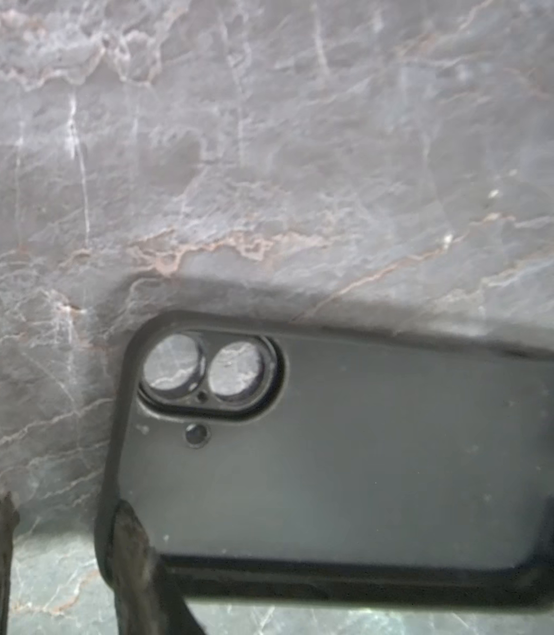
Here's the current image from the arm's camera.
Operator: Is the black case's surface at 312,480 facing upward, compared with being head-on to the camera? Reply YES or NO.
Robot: NO
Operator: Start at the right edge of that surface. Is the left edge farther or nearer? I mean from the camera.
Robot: Nearer
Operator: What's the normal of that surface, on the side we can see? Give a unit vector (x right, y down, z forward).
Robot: (0.55, 0.19, -0.81)
